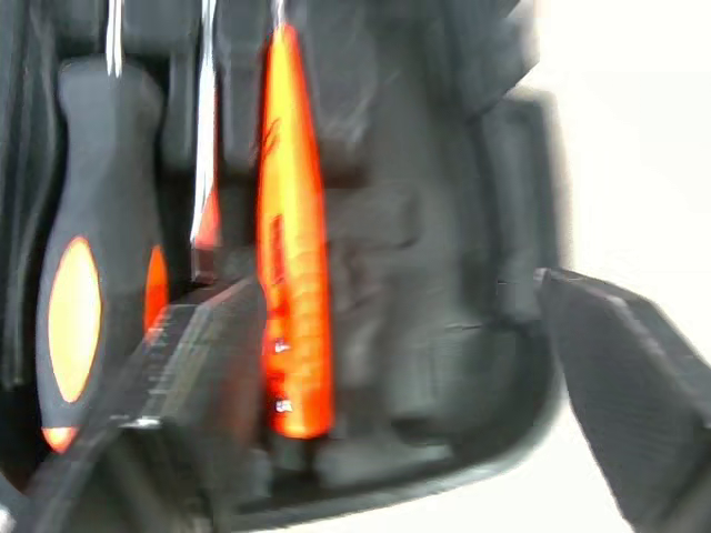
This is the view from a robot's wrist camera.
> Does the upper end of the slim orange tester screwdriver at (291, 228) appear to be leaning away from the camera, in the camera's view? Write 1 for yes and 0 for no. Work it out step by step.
Ends: upper (281, 0); lower (301, 438)
Axis, lower to upper (right, down, forward): (-0.07, -0.99, 0.14)
Result: 1
